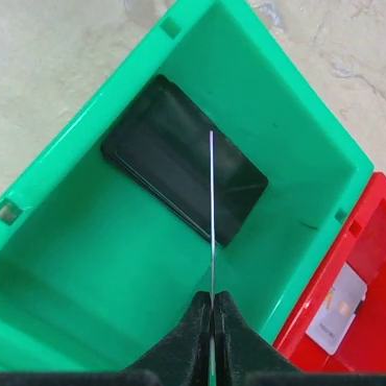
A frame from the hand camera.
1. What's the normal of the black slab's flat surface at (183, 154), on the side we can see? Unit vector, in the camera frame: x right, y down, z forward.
[0.42, -0.06, -0.90]
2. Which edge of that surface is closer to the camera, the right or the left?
Left
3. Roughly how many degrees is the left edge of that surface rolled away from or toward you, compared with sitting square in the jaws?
Toward by 28°
